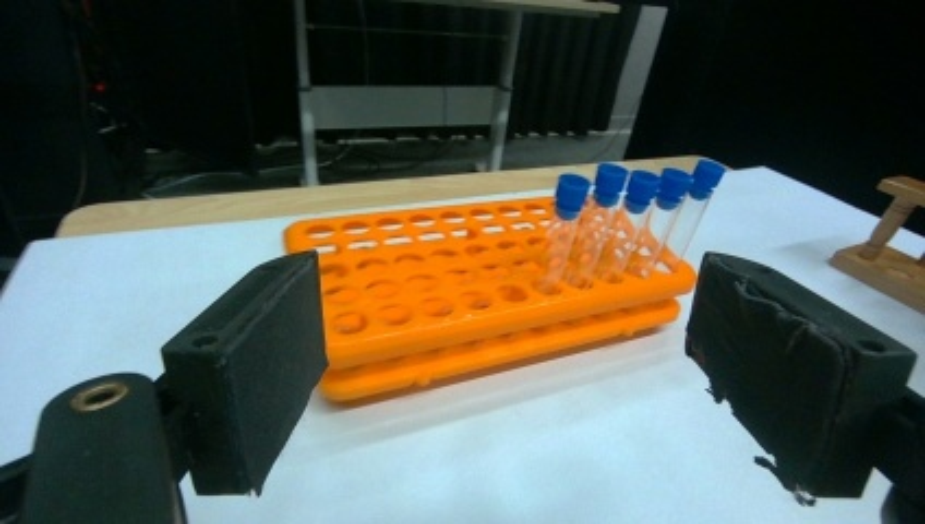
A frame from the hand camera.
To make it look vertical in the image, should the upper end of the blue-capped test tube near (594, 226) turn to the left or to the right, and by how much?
turn it left by 18 degrees
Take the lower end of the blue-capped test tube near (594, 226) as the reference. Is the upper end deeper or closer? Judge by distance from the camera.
closer
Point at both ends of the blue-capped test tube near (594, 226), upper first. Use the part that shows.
(615, 165) and (574, 286)
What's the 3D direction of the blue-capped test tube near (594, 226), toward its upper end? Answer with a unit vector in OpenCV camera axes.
[0.11, -0.79, -0.60]
